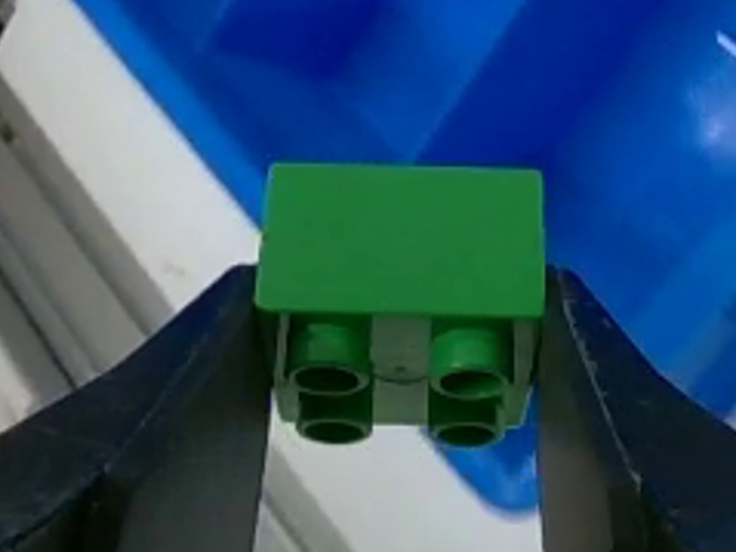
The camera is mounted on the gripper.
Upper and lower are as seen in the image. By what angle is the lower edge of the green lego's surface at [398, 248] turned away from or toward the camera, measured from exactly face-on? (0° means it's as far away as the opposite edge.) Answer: 35 degrees toward
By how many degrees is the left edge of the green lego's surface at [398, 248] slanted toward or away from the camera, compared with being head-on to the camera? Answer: 1 degree toward
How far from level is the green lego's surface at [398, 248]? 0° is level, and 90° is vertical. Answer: 49 degrees
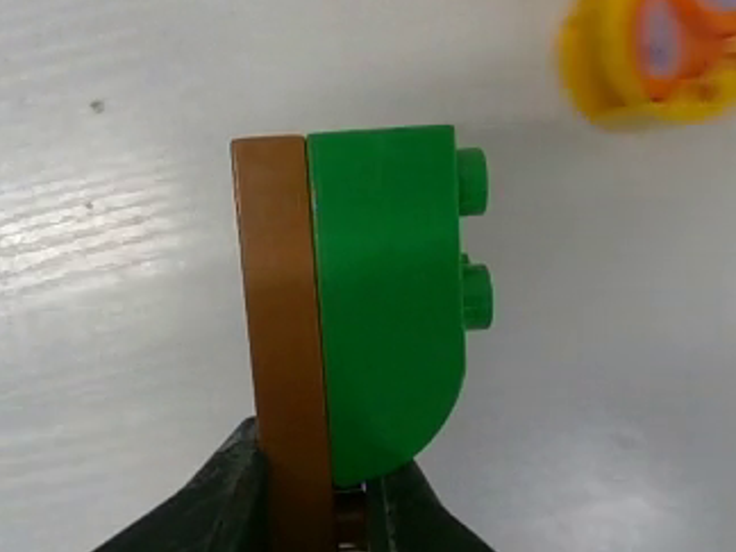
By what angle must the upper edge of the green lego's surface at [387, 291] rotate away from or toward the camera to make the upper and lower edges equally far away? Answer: turn it 9 degrees away from the camera
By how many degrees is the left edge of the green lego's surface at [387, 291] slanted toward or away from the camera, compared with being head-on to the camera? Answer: 6 degrees toward
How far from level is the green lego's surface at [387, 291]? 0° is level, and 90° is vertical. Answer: 5 degrees
